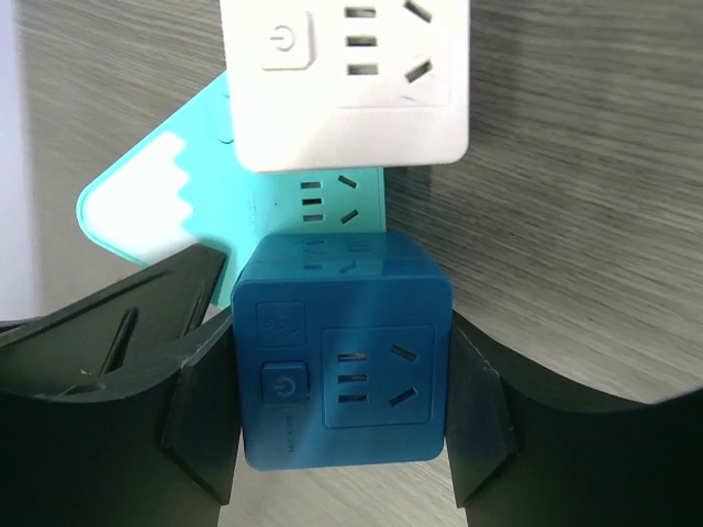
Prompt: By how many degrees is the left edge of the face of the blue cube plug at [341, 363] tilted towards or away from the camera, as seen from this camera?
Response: 3 deg towards

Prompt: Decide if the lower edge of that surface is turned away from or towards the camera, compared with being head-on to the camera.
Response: away

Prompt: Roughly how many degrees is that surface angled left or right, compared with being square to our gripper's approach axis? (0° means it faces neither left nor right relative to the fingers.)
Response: 5 deg right

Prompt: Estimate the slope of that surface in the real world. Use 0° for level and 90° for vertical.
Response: 38 deg

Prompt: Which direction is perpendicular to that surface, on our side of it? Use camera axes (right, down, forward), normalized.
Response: x=0.07, y=0.21, z=-0.97

